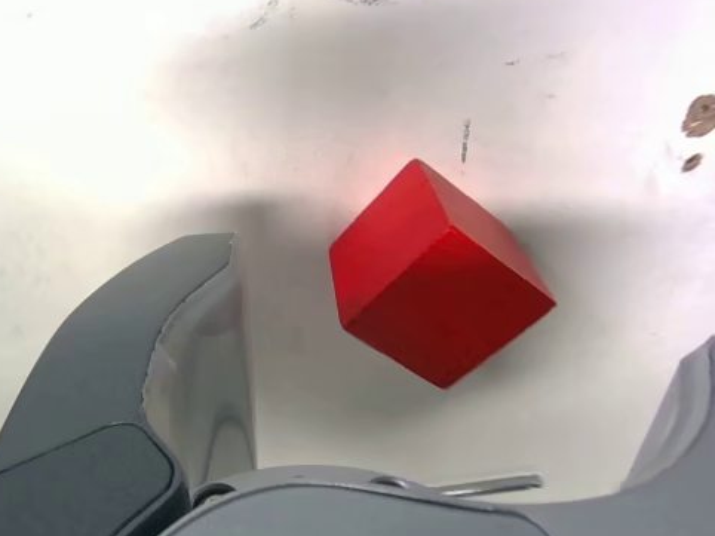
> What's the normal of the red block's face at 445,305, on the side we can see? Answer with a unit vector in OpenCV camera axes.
[0.10, 0.55, -0.83]
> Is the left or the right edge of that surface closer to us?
Left
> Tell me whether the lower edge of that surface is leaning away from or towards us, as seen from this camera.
Away
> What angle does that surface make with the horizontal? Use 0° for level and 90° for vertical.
2 degrees
